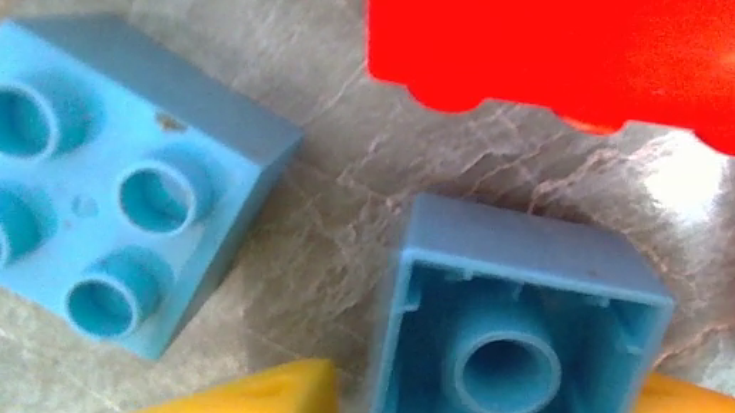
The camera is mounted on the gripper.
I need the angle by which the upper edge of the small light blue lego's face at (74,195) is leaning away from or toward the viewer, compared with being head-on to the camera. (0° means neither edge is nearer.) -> 23° toward
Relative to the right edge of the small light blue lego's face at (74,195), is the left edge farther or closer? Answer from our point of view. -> farther
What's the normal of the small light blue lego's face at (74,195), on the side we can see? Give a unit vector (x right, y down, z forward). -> (-0.14, 0.35, -0.93)
